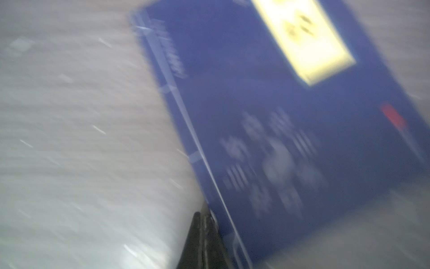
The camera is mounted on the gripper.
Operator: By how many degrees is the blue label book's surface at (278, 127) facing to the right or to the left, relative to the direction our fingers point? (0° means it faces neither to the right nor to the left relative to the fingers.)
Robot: 7° left.
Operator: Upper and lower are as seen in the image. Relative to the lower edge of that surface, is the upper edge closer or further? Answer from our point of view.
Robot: Further.
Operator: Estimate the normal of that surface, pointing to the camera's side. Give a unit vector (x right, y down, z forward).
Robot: [-0.02, -0.14, -0.99]
